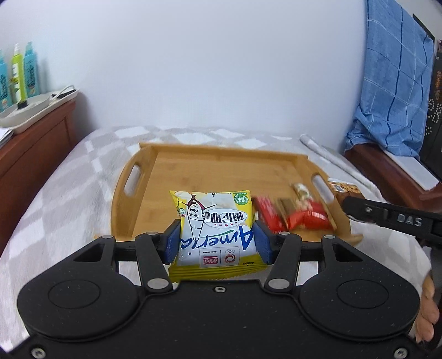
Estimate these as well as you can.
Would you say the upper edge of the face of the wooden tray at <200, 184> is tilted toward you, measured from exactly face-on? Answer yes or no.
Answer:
No
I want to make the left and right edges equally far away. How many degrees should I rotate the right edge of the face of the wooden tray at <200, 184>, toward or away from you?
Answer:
Turn it 6° toward me
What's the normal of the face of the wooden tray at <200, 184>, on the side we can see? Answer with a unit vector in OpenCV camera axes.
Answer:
x=0.13, y=-0.79, z=-0.60
